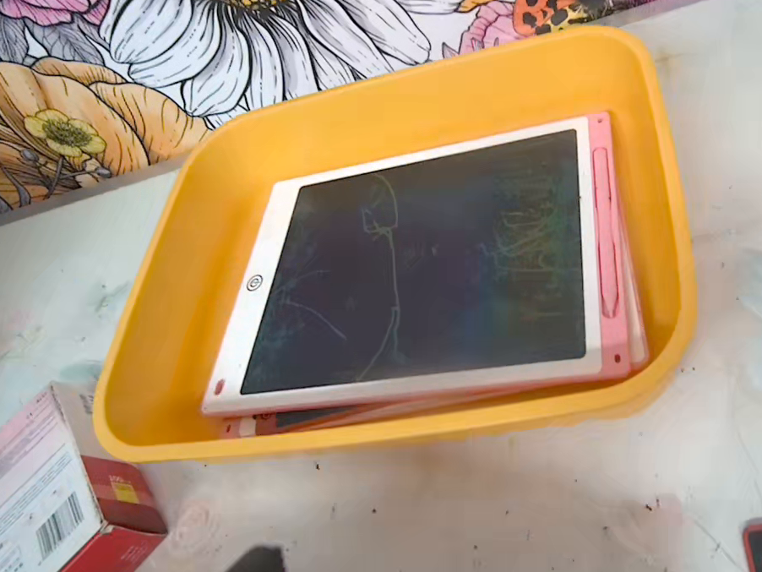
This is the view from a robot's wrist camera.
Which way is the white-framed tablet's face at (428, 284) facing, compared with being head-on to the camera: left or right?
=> Left
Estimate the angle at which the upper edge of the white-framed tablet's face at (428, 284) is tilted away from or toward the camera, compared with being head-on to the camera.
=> Away by 33 degrees
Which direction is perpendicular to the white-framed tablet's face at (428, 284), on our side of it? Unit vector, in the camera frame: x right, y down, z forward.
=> x=-0.47, y=-0.49, z=-0.73
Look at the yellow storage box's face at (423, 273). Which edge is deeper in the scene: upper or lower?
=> Upper
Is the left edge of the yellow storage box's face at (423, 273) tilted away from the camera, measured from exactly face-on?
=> Yes
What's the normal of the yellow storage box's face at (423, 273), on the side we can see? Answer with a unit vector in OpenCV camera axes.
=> x=-0.47, y=-0.49, z=-0.73
